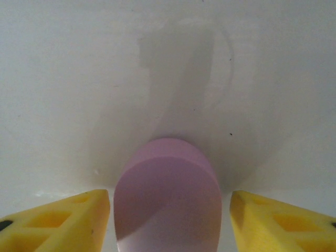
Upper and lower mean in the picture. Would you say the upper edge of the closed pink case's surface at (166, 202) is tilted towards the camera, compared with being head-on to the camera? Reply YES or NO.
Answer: YES
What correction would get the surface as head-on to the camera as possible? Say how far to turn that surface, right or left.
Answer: 0 degrees
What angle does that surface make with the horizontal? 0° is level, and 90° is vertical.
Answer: 8 degrees
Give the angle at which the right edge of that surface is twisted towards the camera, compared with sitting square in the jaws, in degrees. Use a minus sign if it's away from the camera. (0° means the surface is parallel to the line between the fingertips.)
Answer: -1
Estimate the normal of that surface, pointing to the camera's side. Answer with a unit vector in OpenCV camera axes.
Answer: [0.00, 0.18, -0.98]
